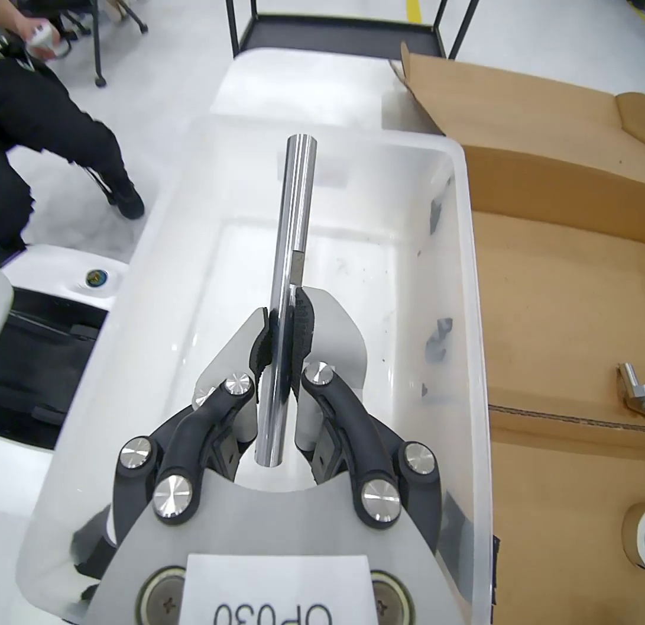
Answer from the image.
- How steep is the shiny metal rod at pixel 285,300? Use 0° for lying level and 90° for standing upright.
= 19 deg.
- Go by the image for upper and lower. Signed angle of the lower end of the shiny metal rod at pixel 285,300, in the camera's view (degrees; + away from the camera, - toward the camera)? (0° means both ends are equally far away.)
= -5
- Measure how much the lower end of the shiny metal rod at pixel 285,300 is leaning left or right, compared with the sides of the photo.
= Left by 6 deg.
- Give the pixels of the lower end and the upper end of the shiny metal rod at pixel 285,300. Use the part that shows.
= 267,467 and 302,133
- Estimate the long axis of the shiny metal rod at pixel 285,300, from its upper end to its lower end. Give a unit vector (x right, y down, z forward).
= [-0.10, 0.99, -0.03]
